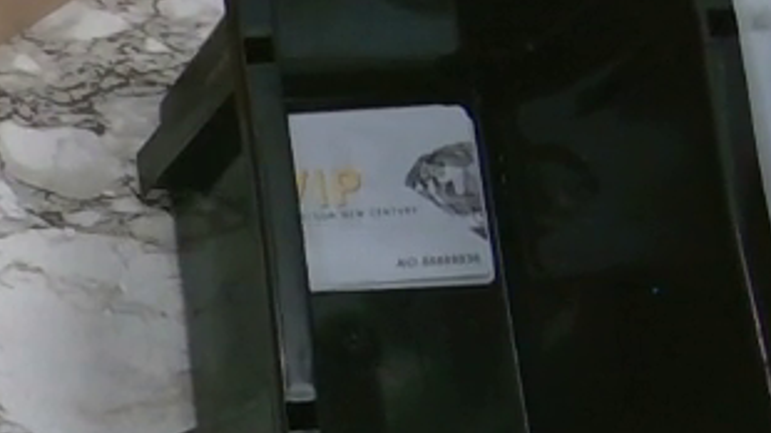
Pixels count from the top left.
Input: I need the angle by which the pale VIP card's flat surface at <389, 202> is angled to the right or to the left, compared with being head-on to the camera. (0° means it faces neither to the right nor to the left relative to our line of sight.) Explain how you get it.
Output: Normal (right, down, forward): [0.46, -0.32, -0.83]
Result: to the right by 29 degrees
